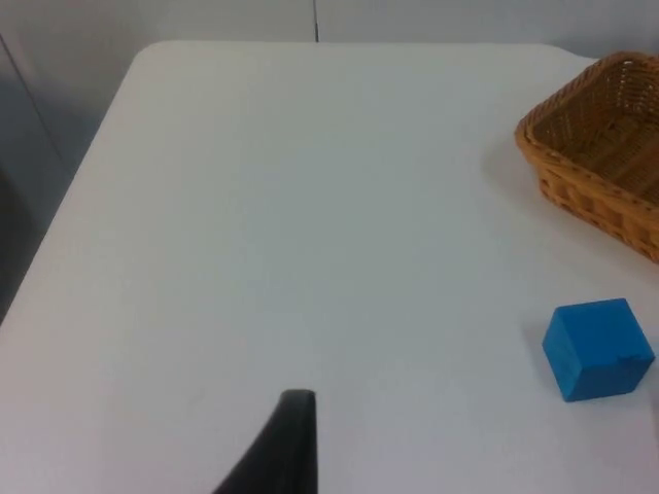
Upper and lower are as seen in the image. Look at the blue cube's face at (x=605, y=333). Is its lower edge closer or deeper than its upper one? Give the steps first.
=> Normal (right, down, forward): [-0.07, -0.67, -0.74]
Result: Closer
